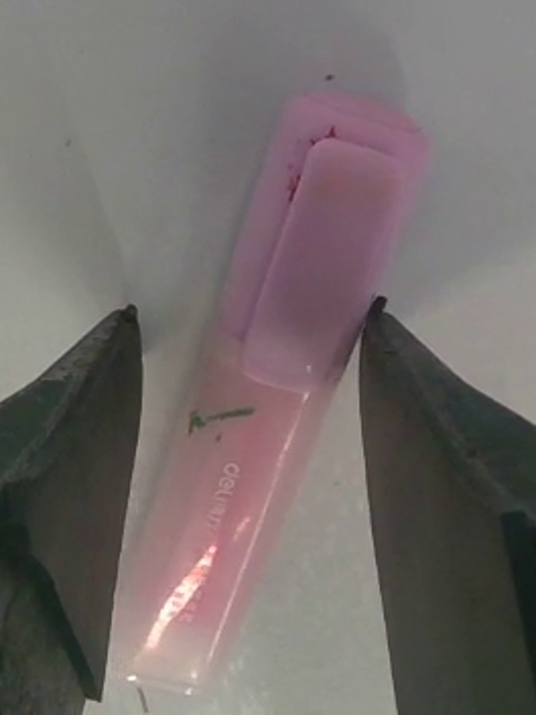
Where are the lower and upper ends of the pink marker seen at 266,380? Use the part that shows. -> 155,690 and 365,99
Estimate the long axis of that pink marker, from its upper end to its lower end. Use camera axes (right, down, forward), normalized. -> (-0.30, 0.83, 0.46)
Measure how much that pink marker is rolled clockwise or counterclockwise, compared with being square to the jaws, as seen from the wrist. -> 19° CW
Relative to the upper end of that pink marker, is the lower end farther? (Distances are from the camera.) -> Yep
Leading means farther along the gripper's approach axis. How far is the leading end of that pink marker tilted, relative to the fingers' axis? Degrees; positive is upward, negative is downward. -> 60
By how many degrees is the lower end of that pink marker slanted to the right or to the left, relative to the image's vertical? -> 20° left
